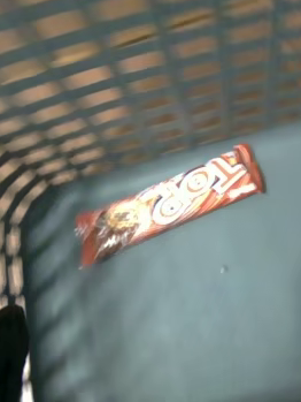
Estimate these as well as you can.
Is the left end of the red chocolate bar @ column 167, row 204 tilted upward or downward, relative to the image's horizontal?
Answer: Down
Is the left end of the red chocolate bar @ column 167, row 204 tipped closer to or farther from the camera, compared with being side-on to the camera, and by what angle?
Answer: 4 degrees farther
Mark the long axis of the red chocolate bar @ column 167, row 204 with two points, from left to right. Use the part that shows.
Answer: column 74, row 244 and column 257, row 165
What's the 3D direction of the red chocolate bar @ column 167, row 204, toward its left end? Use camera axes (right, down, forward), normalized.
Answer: x=-0.91, y=0.39, z=0.11
